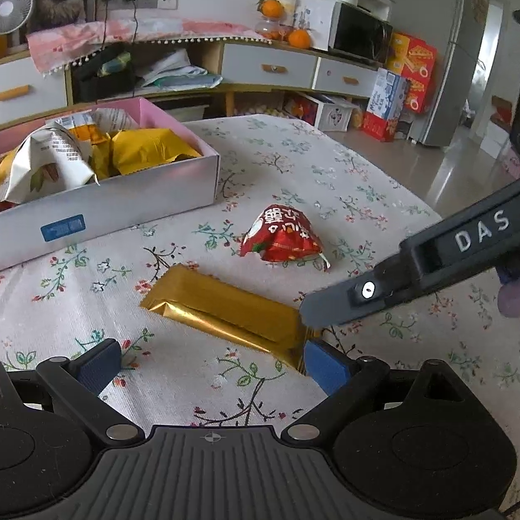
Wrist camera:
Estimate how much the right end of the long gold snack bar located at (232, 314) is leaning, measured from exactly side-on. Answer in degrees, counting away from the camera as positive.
-6
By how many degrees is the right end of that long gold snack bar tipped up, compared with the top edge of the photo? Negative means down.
-22
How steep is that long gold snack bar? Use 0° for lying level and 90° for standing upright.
2°
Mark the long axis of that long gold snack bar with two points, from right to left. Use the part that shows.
(315, 345) and (150, 280)
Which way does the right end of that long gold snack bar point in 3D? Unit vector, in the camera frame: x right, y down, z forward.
(0.94, 0.34, -0.07)
